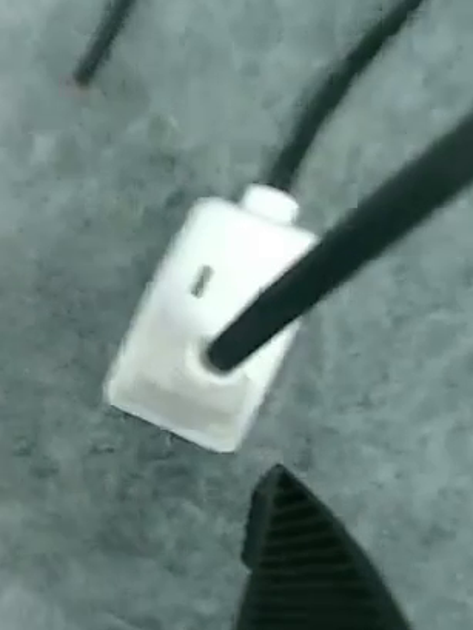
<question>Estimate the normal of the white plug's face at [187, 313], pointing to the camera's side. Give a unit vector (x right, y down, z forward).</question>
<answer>(0.04, -0.12, -0.99)</answer>
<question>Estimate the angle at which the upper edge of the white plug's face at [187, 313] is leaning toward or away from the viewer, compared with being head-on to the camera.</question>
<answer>Away from the viewer by 7°.</answer>
